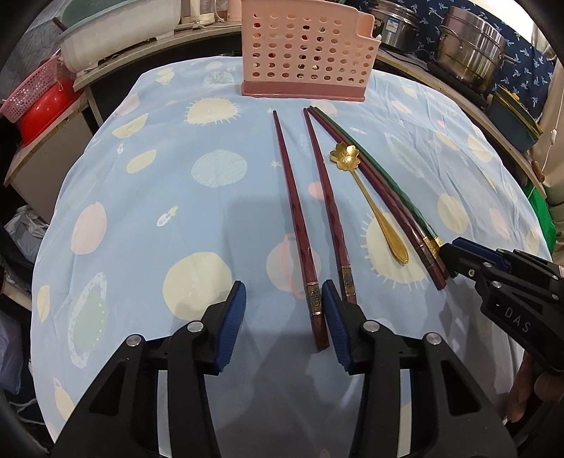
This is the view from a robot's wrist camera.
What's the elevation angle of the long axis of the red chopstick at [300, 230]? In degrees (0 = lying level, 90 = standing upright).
2°
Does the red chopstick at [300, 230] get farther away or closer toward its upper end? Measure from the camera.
farther away
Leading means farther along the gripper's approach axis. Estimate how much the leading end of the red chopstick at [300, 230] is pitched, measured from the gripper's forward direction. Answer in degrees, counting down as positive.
-43
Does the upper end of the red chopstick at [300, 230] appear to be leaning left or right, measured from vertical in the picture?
left
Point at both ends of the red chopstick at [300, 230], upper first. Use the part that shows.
[274, 110] and [323, 350]
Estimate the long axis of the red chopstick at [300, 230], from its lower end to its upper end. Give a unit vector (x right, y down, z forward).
x=-0.13, y=-0.85, z=0.52
